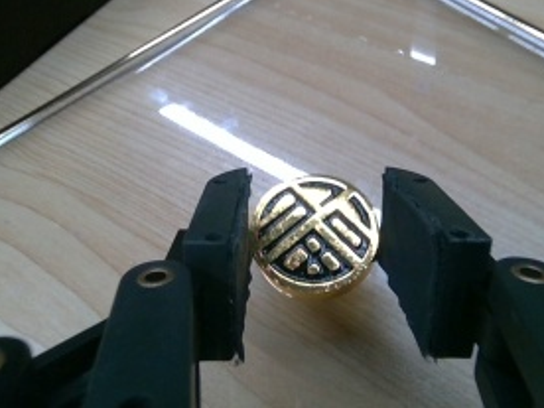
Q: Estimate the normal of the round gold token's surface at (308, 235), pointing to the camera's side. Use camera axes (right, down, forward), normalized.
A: (-0.18, -0.22, -0.96)
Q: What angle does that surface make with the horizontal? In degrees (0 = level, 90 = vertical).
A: 15 degrees
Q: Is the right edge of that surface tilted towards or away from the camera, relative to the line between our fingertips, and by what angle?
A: 10 degrees towards
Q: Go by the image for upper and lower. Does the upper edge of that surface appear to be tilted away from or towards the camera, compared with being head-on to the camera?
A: Away
